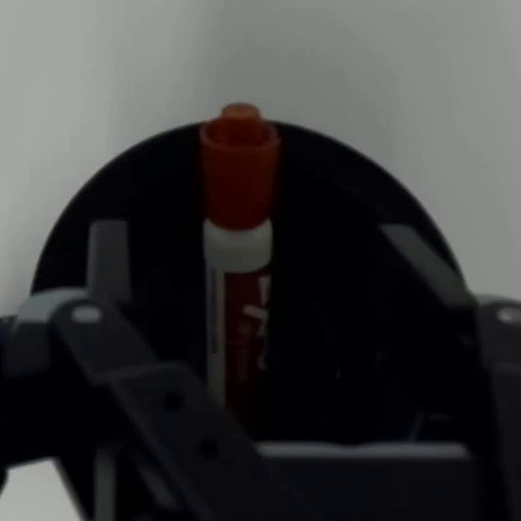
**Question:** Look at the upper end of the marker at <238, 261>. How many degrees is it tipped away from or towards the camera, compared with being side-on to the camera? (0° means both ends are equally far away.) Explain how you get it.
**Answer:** Ends: upper <237, 104>; lower <238, 424>
Axis, lower to upper (right, down, forward): (0.02, -0.85, -0.53)
Result: towards by 34 deg

